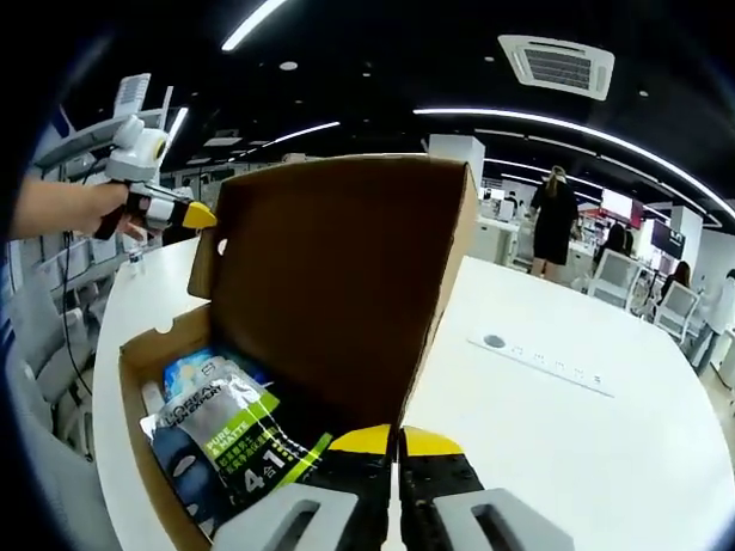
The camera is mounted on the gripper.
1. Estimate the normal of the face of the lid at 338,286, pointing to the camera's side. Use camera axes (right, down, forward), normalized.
[-0.56, -0.08, -0.83]
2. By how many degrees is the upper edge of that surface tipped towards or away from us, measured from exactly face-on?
away by 3°
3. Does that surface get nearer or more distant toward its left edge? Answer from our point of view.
more distant
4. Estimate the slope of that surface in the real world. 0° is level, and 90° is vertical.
71°
